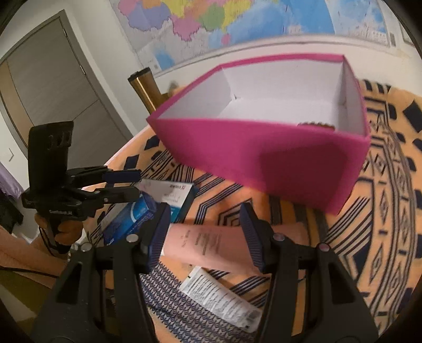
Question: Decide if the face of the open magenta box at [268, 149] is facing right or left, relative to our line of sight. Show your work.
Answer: Normal (right, down, forward): (-0.57, 0.74, -0.36)
Result: Left.

